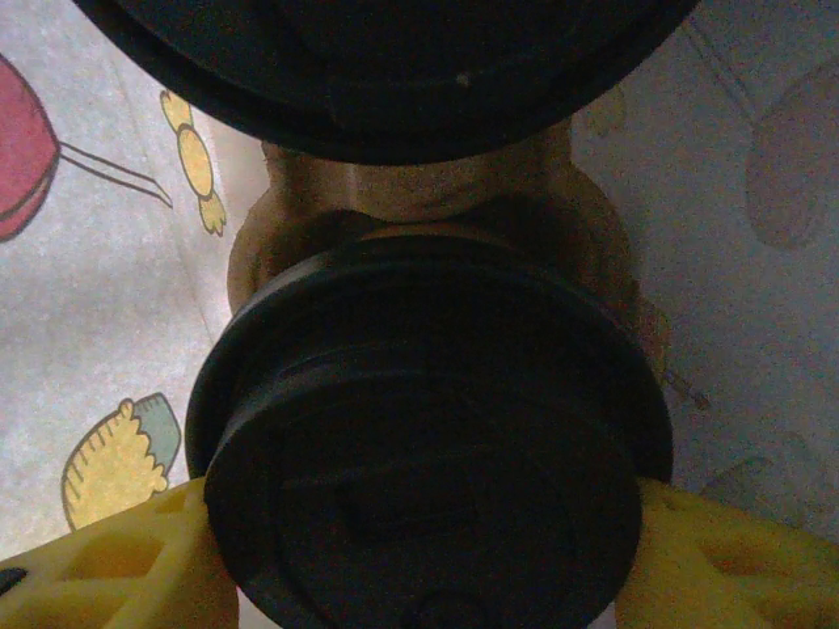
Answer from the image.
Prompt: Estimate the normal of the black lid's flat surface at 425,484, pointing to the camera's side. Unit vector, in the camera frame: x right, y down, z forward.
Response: x=-0.03, y=0.38, z=-0.92

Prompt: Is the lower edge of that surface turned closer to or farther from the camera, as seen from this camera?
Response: farther

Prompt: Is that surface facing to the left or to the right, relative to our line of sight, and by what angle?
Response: 1 degree left

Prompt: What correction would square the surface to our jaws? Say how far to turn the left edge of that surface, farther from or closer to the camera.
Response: turn it 1 degree closer to the camera

